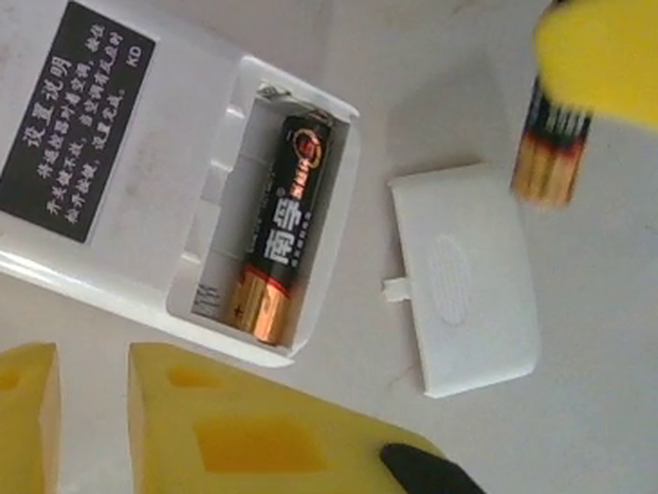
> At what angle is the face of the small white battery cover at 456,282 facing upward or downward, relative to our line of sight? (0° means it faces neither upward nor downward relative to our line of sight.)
Down by 3°
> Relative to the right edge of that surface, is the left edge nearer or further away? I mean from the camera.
Nearer
